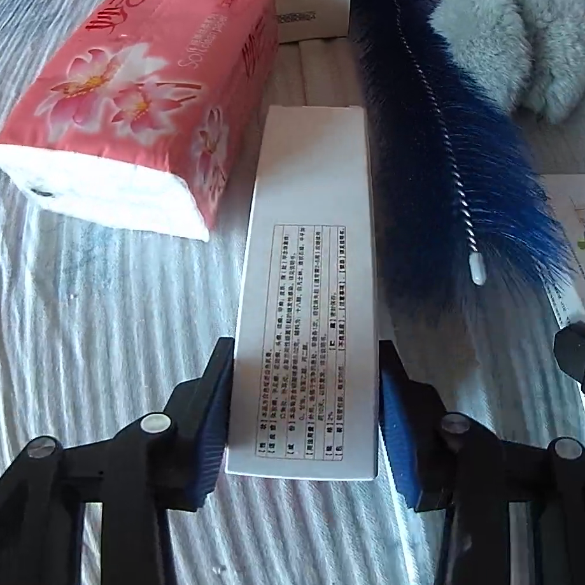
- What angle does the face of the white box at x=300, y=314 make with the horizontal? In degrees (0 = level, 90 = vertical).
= 6°
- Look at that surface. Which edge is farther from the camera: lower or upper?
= The upper edge
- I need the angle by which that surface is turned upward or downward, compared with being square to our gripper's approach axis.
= Upward by 43°
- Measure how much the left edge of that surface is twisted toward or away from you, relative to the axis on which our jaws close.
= Away from me by 4°
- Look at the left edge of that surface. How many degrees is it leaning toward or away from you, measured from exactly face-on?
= Away from me by 3°
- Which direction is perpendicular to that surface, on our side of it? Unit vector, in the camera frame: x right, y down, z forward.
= [-0.07, -0.37, -0.93]
